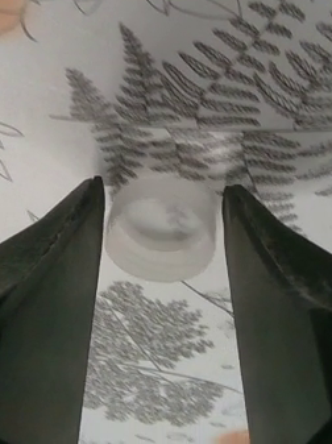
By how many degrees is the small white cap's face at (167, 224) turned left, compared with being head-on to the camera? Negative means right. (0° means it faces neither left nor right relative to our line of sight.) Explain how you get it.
Normal (right, down, forward): x=-0.10, y=0.51, z=-0.85
Result: 6

